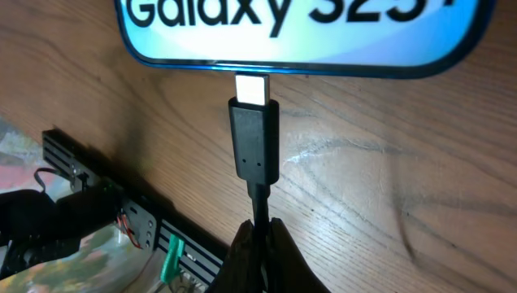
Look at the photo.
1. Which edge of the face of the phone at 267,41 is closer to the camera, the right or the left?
the right edge
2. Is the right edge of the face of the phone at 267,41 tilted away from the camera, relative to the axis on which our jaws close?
no
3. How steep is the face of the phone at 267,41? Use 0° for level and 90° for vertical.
10°
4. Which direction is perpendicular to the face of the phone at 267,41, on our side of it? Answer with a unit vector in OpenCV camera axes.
(-0.37, 0.38, -0.85)
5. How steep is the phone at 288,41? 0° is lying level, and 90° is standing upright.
7°
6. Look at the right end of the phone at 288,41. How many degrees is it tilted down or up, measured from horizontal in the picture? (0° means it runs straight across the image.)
1° down
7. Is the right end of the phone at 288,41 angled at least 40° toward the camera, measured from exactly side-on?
no
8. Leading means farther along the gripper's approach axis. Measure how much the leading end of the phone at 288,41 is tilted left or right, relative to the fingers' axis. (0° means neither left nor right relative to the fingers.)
69° left
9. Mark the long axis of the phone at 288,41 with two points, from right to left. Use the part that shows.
482,44 and 121,39
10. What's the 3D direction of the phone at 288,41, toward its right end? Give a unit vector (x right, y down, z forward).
(0.94, 0.15, -0.32)
